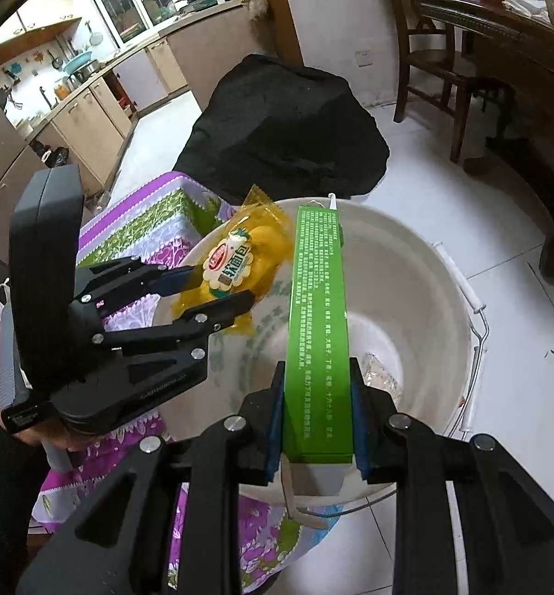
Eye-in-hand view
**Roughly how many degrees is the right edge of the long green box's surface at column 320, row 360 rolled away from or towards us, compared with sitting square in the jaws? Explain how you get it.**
Normal (right, down, forward): x=-0.09, y=-0.61, z=-0.79
Line between the fingertips: x=0.99, y=0.00, z=-0.14
Result: 1 deg away

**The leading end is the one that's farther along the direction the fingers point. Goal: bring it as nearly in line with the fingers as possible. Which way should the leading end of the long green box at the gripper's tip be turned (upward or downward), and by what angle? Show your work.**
Ends: upper column 320, row 205; lower column 317, row 464
Axis, lower to upper (right, down, forward): x=0.10, y=-0.79, z=0.61
Fingers: x=0.14, y=-0.24, z=0.96
Result: turn it 38 deg down

